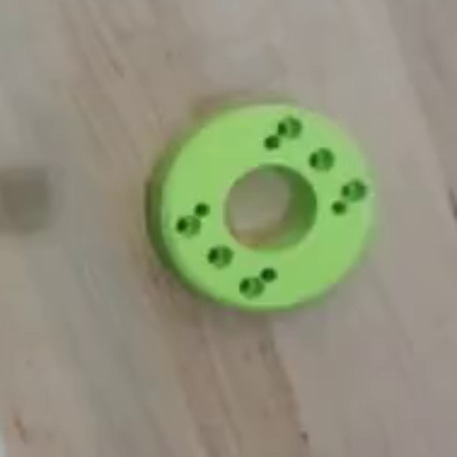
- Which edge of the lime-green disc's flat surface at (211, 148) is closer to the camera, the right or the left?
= left
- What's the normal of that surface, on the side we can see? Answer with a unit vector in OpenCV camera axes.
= (0.42, 0.06, -0.90)
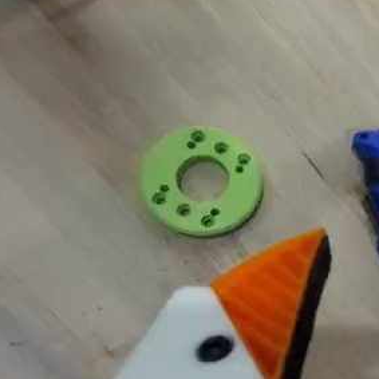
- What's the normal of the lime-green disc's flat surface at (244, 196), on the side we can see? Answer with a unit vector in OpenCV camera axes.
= (-0.08, -0.24, -0.97)
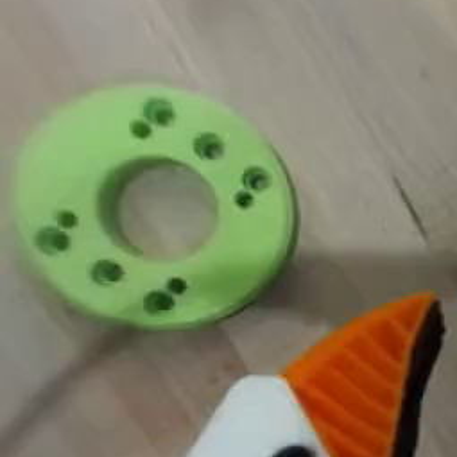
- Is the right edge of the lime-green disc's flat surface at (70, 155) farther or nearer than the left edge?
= nearer
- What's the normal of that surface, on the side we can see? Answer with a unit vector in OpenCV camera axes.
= (-0.12, 0.00, -0.99)
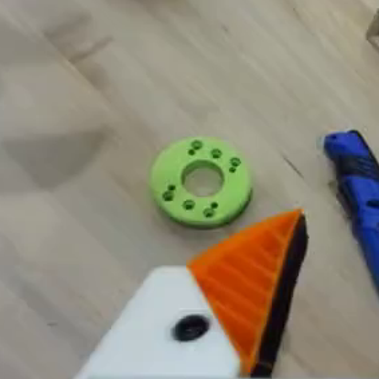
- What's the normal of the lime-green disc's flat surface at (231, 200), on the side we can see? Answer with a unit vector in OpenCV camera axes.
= (-0.02, -0.35, -0.94)
